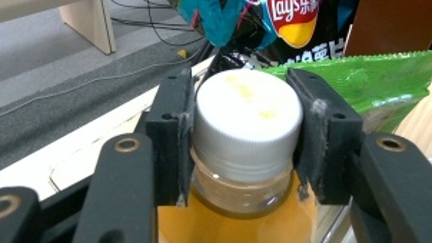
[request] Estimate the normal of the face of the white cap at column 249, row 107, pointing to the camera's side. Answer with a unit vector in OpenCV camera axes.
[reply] x=0.07, y=-0.73, z=-0.68
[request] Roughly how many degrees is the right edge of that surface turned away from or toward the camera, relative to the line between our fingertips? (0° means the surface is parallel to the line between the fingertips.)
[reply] 4° away from the camera
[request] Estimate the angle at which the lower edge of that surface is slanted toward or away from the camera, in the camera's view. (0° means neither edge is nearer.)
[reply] 50° toward the camera
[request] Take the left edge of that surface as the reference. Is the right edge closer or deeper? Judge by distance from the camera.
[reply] deeper
